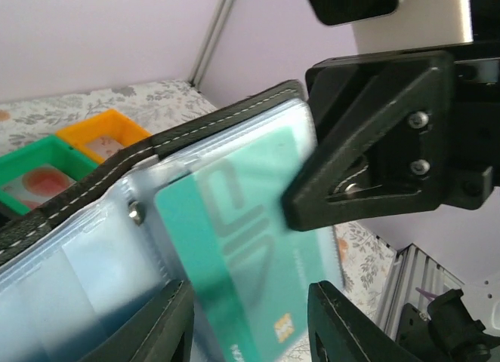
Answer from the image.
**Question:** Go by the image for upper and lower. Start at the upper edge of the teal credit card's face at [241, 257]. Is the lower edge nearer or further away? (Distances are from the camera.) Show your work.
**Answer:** Normal (right, down, forward): (0.59, 0.16, -0.79)
Result: further away

